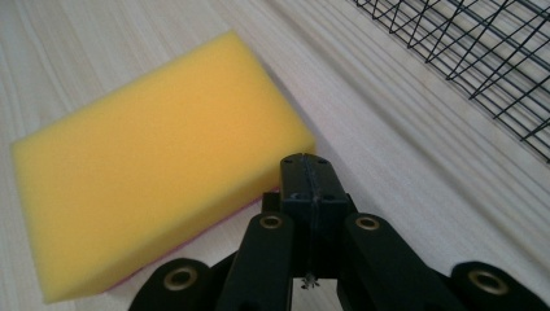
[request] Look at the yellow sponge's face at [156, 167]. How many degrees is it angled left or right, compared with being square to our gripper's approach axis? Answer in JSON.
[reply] {"direction": "left", "degrees": 8}
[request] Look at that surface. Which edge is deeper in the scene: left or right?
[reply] left
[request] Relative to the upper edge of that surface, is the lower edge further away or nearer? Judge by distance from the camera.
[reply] nearer
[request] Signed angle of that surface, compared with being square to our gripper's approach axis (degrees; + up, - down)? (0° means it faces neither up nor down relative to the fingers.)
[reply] 39
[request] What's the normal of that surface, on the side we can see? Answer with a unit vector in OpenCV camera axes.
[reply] (-0.11, -0.35, -0.93)
